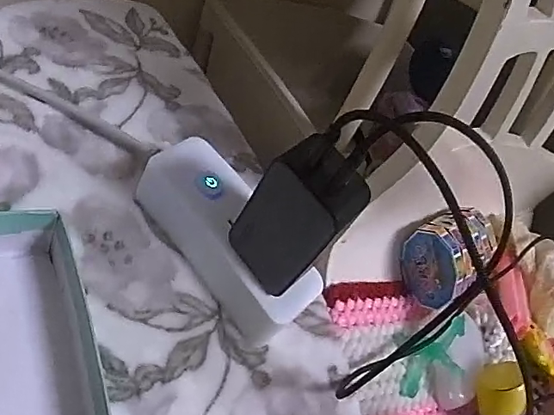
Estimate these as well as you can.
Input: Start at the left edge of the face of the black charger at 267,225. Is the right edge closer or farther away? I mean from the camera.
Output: Closer
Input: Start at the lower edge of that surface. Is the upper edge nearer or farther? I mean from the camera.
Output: Nearer
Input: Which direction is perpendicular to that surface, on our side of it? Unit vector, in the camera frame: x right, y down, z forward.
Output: x=-0.56, y=0.40, z=-0.72
